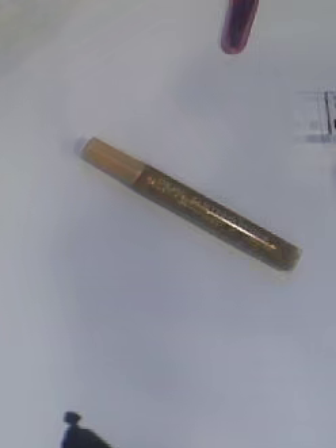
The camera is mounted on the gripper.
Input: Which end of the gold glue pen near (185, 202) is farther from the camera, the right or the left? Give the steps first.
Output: Ends: right (296, 263); left (84, 146)
Axis, left to right (right, down, forward): x=0.83, y=0.51, z=0.25
Result: The right end
